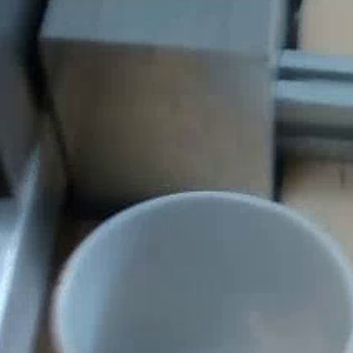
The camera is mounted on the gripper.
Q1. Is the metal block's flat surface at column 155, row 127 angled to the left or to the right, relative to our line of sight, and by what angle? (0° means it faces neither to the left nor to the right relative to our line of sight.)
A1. To the left by 8 degrees

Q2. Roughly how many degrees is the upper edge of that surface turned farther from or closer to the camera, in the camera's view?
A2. Closer to the camera by 44 degrees

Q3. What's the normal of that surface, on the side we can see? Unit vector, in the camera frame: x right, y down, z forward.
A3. [-0.09, 0.73, -0.68]

